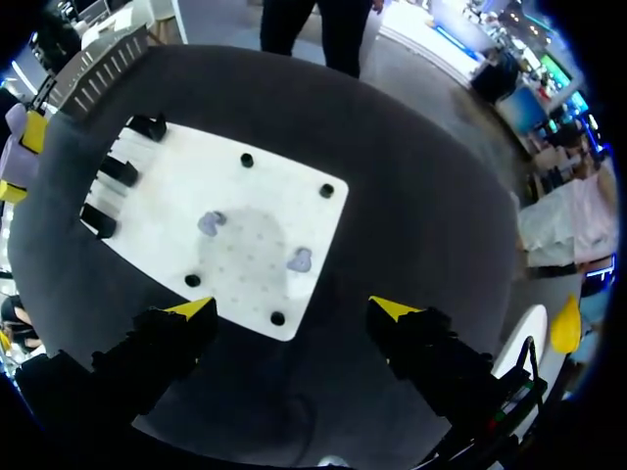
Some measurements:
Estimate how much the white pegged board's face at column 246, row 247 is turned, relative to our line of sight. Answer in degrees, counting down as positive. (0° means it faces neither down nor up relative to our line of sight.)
-5
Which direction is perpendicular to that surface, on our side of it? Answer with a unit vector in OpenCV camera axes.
(0.16, -0.15, -0.98)
